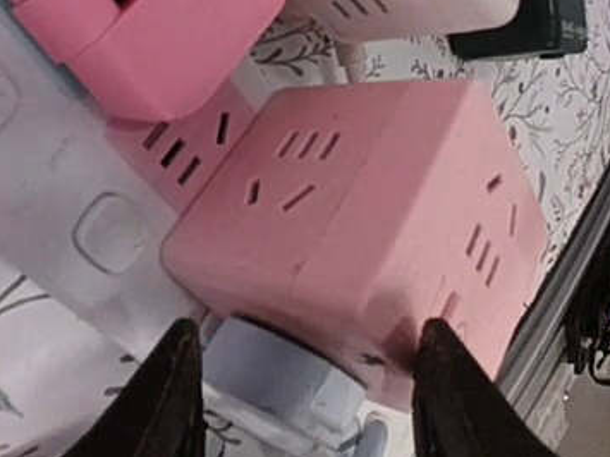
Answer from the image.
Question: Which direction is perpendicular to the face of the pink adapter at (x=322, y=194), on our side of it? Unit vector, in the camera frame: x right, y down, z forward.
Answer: x=-0.49, y=-0.55, z=-0.68

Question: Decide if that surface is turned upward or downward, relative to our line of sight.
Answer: up

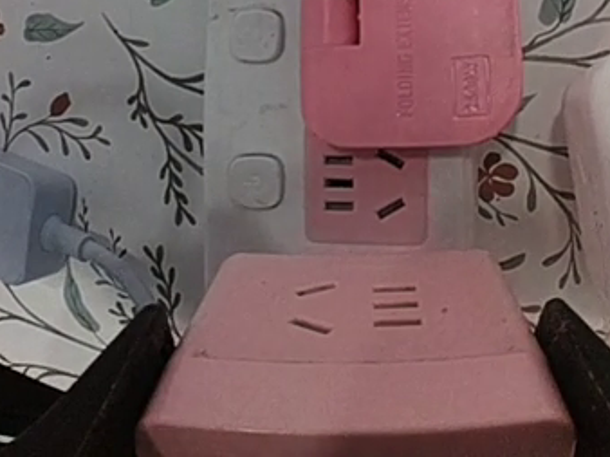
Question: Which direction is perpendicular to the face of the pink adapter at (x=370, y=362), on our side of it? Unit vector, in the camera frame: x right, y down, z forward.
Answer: x=-0.05, y=-0.93, z=-0.36

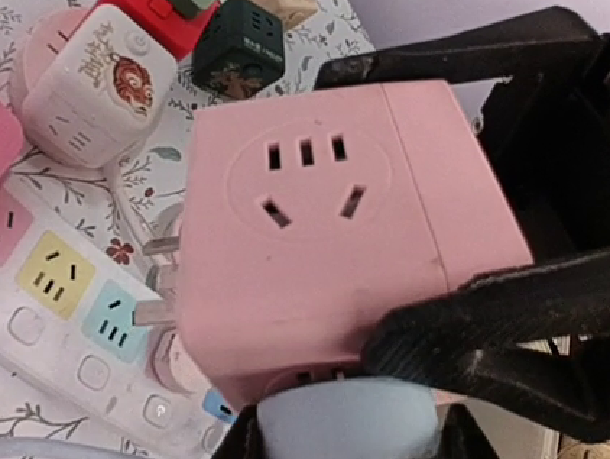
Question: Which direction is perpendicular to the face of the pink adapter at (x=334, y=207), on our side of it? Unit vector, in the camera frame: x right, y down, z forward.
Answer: x=-0.11, y=-0.63, z=-0.77

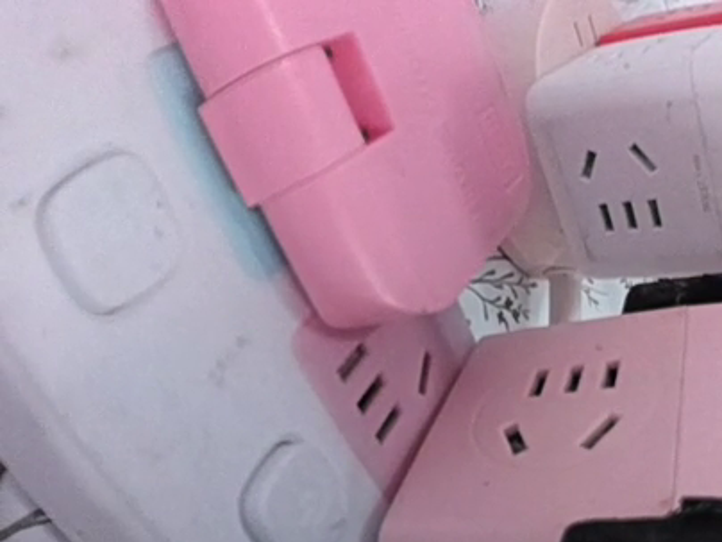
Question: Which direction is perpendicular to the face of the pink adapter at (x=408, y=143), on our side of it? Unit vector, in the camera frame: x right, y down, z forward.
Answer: x=0.72, y=-0.18, z=-0.67

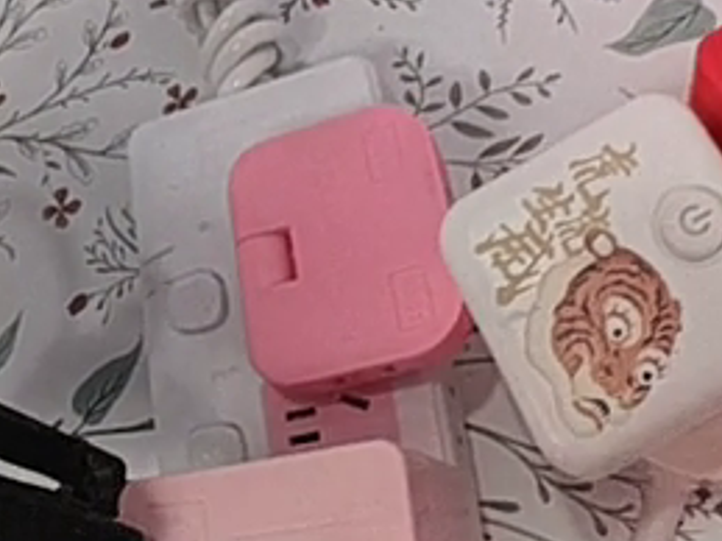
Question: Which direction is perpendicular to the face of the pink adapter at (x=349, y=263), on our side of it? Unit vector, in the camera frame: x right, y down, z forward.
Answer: x=-0.33, y=-0.28, z=-0.90

